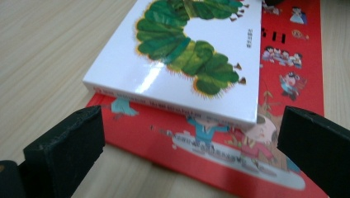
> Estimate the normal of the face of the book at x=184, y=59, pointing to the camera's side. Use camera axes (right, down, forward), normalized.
[0.00, -0.51, -0.86]
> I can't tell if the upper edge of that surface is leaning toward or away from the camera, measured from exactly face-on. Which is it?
Away from the camera
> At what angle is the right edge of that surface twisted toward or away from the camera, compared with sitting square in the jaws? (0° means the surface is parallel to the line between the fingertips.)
0 degrees
